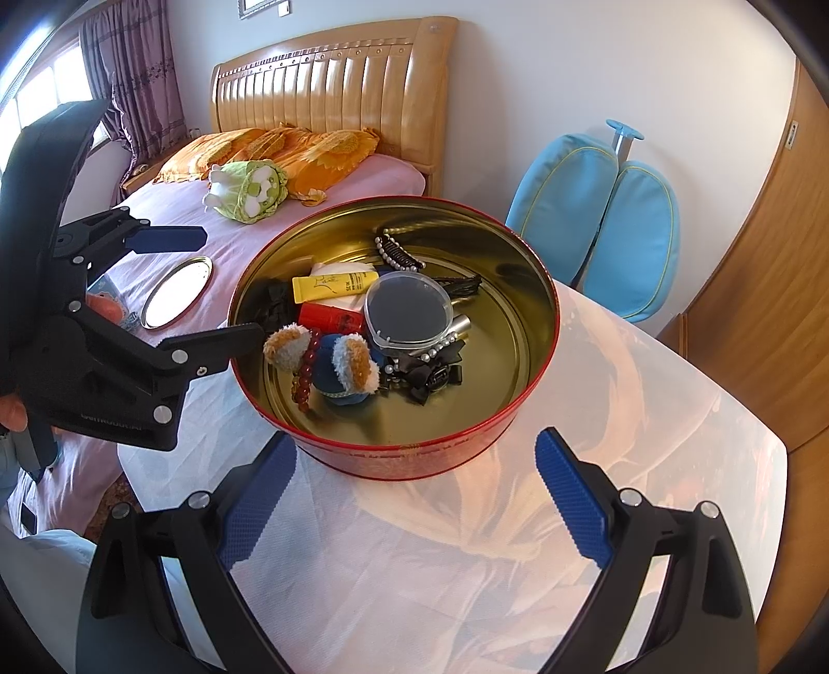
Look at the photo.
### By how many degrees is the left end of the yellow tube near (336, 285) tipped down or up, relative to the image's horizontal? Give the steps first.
Ends: left (293, 292); right (379, 279)
Result: down by 8°

